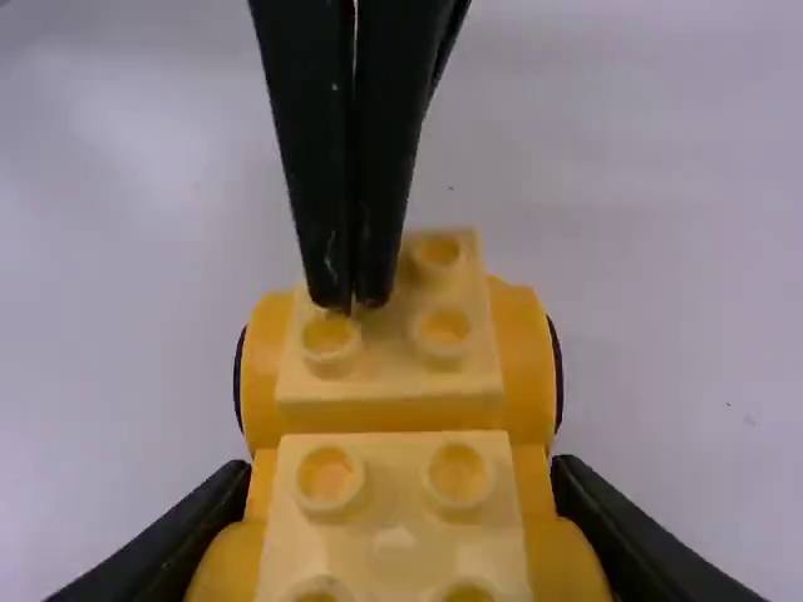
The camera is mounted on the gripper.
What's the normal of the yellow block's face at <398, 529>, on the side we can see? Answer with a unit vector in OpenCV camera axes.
x=-0.02, y=-0.61, z=-0.79
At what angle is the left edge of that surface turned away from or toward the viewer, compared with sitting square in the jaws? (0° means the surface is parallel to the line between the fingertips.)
0 degrees
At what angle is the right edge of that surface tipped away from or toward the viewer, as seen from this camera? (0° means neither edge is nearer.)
1 degree toward the viewer
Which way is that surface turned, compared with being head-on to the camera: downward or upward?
Upward
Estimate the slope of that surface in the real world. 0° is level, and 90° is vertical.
1 degree
